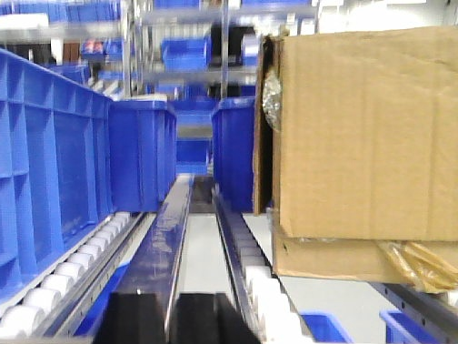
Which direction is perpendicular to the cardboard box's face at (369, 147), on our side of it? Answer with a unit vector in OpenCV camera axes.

(-0.03, 0.03, -1.00)

